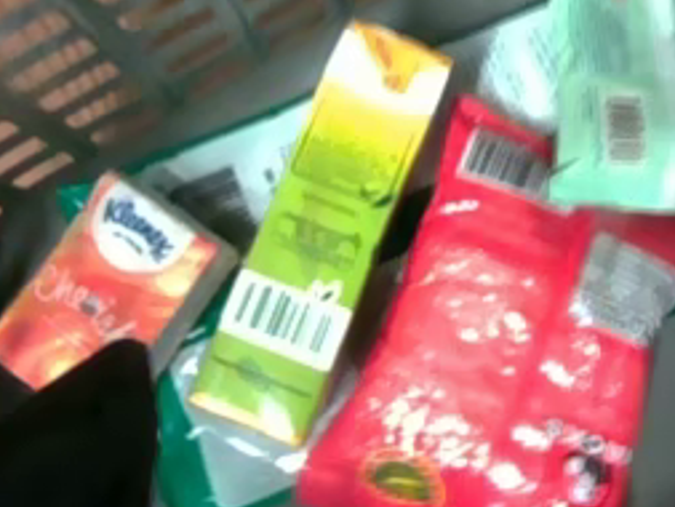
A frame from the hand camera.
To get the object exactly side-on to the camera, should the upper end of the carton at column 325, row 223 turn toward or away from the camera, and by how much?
Turn it toward the camera by 4°.
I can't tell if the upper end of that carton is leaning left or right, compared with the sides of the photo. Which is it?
Right.
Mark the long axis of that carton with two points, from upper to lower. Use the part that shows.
column 403, row 37 and column 240, row 424
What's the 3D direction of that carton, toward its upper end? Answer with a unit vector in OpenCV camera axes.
[0.38, -0.93, 0.04]
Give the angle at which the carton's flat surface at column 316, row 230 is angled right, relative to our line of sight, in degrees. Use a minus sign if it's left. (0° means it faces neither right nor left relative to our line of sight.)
-5
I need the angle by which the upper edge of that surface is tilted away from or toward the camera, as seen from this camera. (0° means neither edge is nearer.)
Away by 6°.
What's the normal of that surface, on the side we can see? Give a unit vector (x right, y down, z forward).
[-0.07, -0.07, -0.99]
